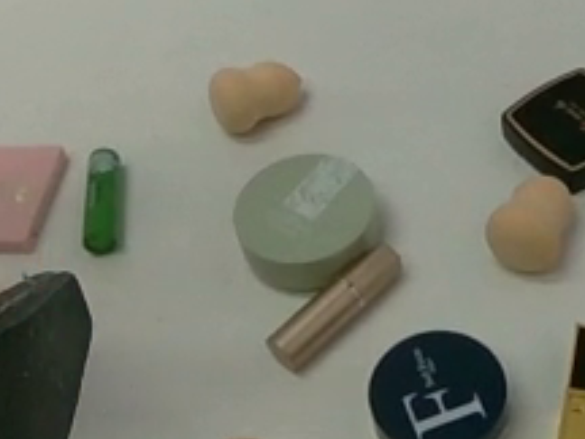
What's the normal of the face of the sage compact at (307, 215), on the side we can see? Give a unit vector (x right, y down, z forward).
[-0.20, -0.61, -0.77]
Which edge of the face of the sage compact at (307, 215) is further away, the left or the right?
the left edge
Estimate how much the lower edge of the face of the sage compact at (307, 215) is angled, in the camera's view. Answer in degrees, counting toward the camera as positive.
38
